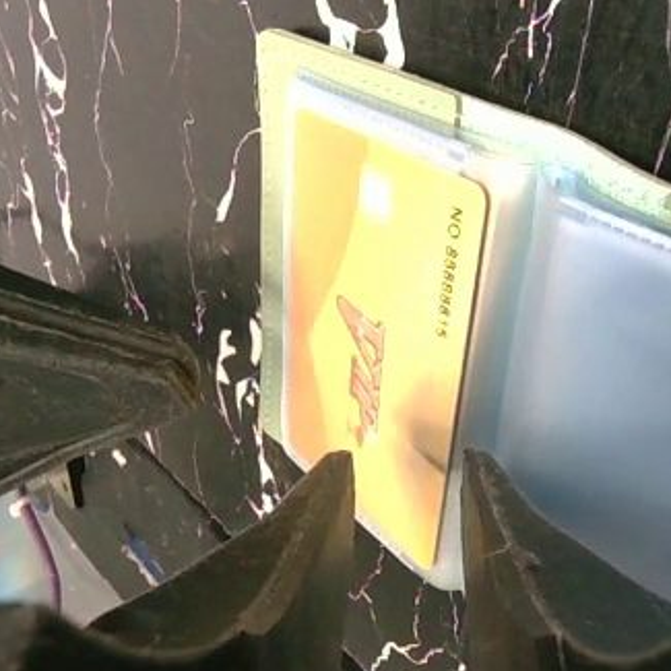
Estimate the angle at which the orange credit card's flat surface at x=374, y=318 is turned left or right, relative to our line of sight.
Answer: 54 degrees left.
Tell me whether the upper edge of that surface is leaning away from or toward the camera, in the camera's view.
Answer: Toward.
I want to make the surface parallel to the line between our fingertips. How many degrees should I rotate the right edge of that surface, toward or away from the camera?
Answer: Turn it 49 degrees away from the camera.
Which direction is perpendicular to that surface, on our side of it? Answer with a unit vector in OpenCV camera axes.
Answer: [-0.81, 0.24, -0.53]
